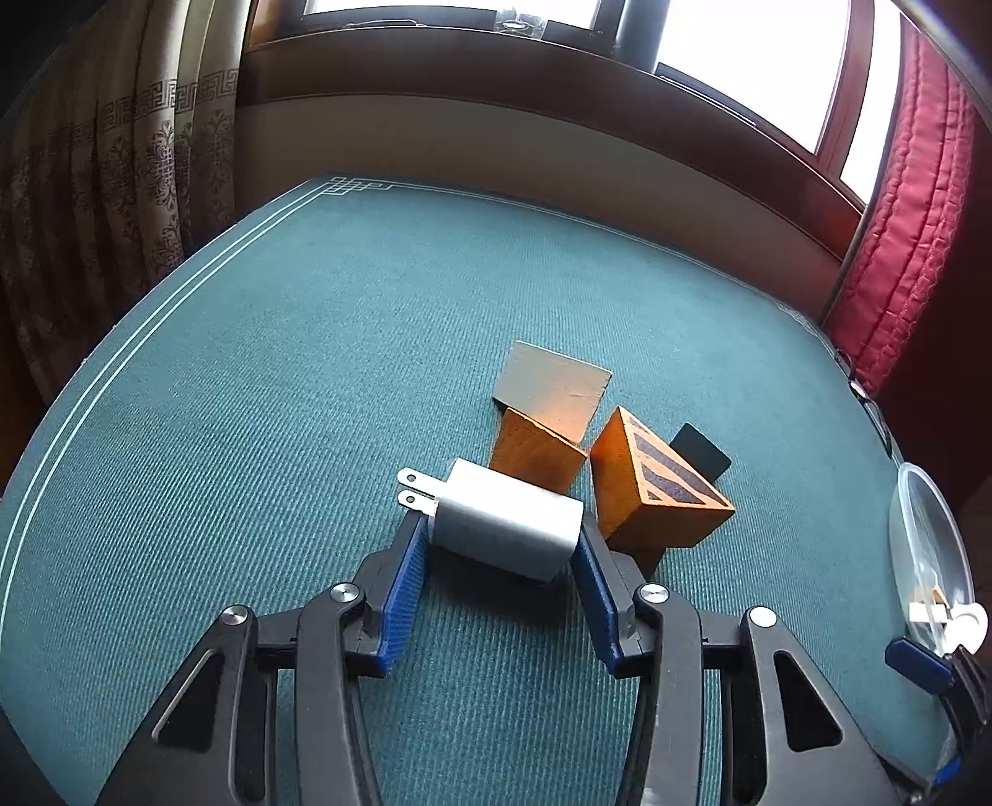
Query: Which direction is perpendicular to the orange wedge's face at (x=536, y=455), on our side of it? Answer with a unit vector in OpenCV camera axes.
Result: x=-0.53, y=0.47, z=-0.71
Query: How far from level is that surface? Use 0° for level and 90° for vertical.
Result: 86 degrees
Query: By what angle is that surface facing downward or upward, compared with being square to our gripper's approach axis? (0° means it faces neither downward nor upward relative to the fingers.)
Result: down by 21 degrees
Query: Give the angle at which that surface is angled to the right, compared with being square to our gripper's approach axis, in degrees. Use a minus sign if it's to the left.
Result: -34
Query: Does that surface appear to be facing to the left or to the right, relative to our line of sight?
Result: left
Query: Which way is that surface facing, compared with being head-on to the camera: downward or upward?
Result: down
